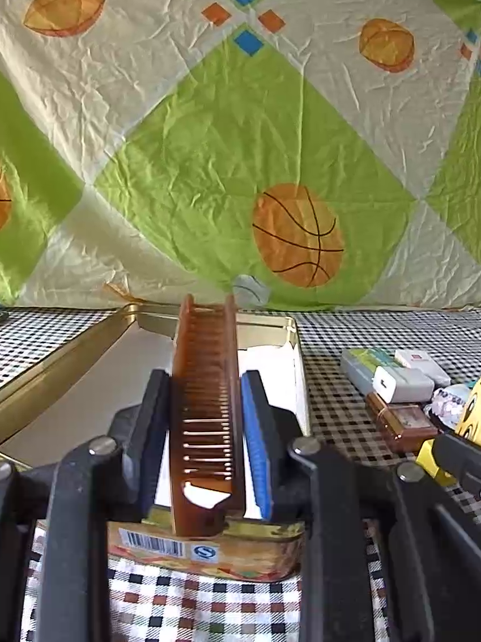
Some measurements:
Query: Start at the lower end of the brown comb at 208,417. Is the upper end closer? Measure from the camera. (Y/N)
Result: N
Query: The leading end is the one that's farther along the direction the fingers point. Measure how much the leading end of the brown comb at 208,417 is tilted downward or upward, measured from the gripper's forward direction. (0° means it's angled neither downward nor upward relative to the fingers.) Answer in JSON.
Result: {"direction": "up", "degrees": 29}
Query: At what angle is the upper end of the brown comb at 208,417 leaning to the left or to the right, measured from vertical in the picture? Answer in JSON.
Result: {"direction": "none", "degrees": 0}
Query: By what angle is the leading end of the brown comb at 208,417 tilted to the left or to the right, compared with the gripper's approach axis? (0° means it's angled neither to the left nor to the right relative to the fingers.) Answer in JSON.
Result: {"direction": "right", "degrees": 1}
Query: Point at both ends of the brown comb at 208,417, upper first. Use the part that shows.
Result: 208,294 and 206,537
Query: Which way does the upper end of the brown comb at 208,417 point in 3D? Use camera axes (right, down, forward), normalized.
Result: x=-0.06, y=-0.75, z=0.66
